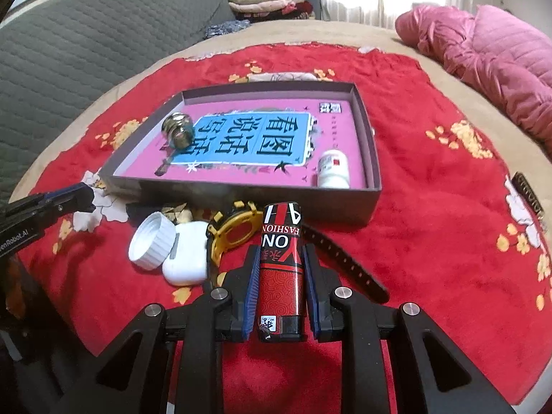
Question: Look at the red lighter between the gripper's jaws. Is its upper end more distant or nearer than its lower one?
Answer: more distant

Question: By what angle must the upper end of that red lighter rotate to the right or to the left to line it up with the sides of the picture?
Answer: turn it 2° left

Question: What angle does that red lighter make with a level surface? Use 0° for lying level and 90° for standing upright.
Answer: 3°

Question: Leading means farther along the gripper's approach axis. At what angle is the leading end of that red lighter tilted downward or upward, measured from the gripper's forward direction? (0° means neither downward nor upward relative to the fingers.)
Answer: 32° up

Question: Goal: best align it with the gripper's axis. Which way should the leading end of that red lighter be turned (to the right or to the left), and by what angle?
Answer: turn it 1° left

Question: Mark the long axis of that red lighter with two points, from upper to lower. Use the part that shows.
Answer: x=282, y=202 and x=279, y=342

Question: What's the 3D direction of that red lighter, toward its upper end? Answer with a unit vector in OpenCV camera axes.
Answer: (0.04, -0.76, 0.64)

